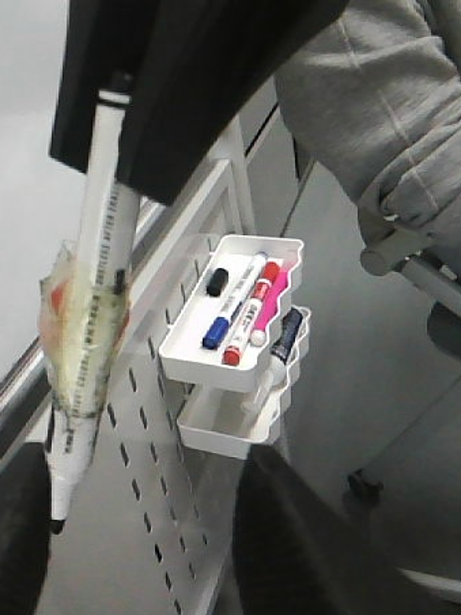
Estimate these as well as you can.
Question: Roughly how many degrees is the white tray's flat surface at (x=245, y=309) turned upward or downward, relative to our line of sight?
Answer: up by 53°

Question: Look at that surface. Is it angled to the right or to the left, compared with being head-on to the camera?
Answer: left

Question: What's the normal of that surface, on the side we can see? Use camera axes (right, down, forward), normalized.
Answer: (-0.16, -0.80, -0.58)

